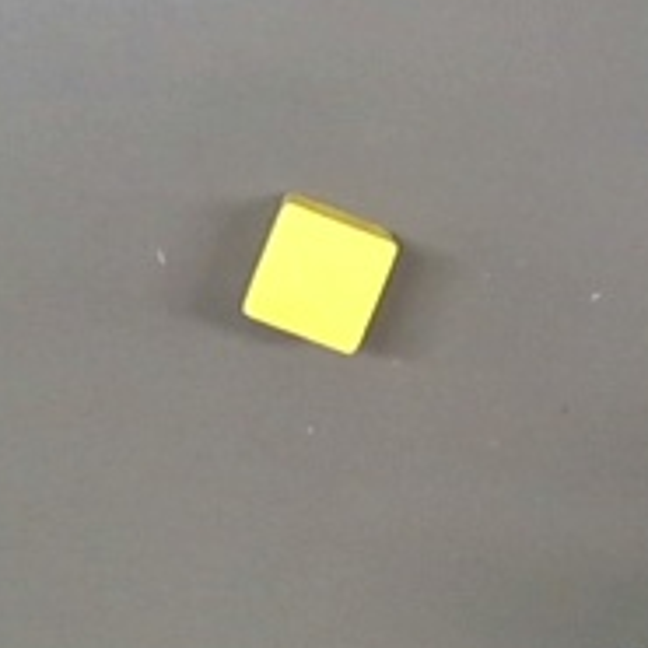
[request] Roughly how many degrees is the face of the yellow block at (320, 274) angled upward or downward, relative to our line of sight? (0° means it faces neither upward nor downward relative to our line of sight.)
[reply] Down by 8 degrees
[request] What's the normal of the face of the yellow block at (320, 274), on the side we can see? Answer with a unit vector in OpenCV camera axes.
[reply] (-0.01, 0.18, -0.98)
